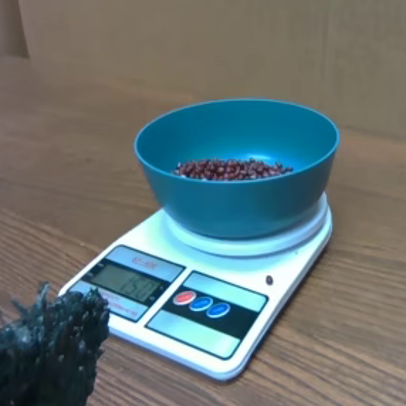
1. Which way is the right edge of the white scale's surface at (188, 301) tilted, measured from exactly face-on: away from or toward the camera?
Toward the camera
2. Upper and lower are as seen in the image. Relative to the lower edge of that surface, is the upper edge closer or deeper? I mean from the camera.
Deeper
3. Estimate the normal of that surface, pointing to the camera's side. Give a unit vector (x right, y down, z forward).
[-0.15, -0.79, -0.60]
